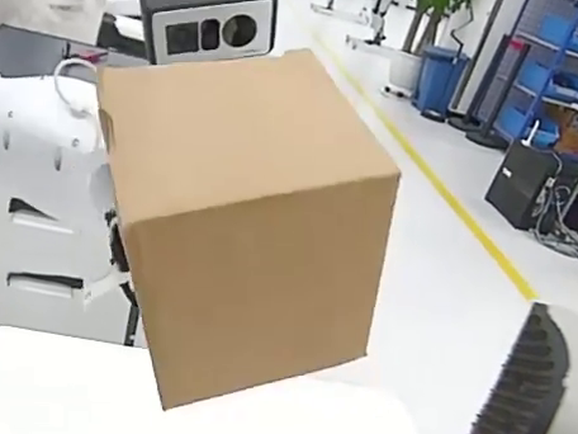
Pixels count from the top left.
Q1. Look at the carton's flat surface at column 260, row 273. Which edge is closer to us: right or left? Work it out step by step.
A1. Normal (right, down, forward): x=0.32, y=0.53, z=-0.79
Result: Left

